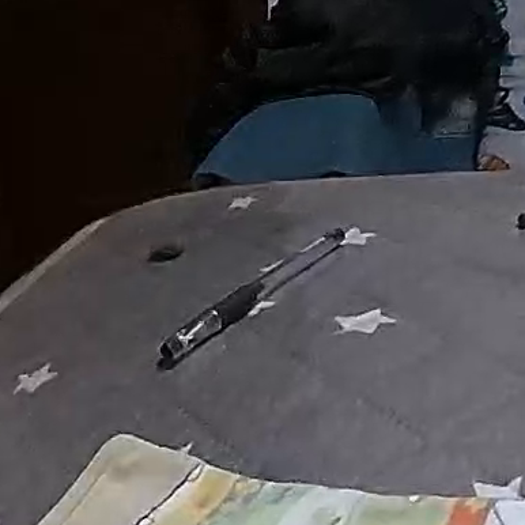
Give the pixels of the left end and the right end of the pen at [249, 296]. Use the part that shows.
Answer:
[156, 362] and [344, 233]
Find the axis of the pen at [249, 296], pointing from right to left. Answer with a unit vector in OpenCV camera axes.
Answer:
x=-0.56, y=0.34, z=-0.76
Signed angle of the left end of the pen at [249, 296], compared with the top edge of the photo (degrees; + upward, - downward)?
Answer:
-35
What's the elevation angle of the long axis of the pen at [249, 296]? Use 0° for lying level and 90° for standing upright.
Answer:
1°.
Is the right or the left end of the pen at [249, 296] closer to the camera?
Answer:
The left end.
